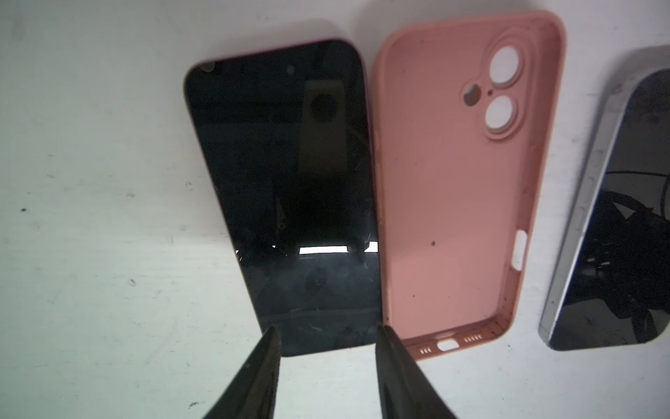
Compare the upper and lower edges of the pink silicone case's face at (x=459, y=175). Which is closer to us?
the upper edge

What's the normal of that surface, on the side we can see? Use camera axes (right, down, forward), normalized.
[0.03, 0.36, -0.93]

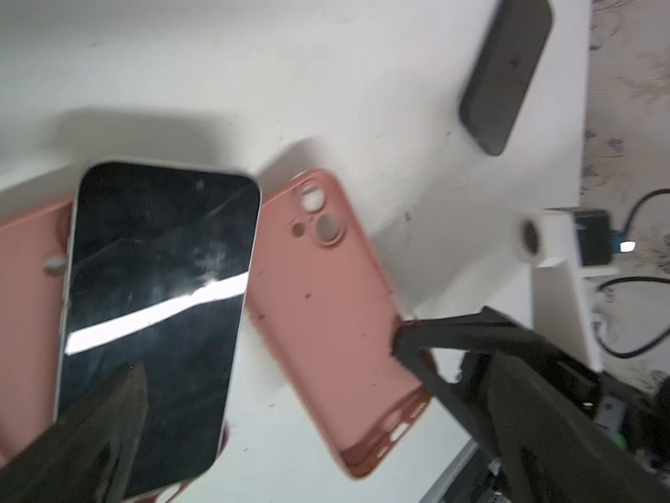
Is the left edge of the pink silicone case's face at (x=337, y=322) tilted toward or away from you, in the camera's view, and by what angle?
toward me by 25 degrees

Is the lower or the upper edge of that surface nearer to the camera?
the upper edge

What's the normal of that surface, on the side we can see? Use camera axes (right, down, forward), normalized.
[0.40, 0.13, -0.91]

